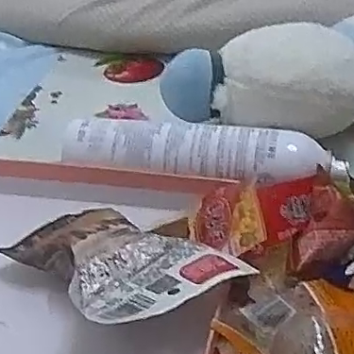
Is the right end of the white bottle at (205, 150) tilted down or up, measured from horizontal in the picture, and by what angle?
down by 5 degrees
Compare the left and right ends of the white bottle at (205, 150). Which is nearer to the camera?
right
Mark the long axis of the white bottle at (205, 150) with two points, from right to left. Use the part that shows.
(349, 163) and (63, 139)
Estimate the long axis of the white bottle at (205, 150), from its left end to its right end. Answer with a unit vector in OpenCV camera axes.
[0.98, 0.09, -0.19]
